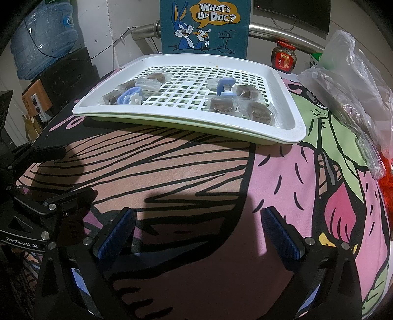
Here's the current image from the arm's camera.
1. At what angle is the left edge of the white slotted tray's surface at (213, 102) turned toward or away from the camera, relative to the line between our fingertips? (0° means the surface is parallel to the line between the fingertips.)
1° toward
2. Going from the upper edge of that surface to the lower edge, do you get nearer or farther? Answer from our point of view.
Nearer
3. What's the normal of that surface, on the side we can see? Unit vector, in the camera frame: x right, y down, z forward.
(0.02, -0.70, -0.72)
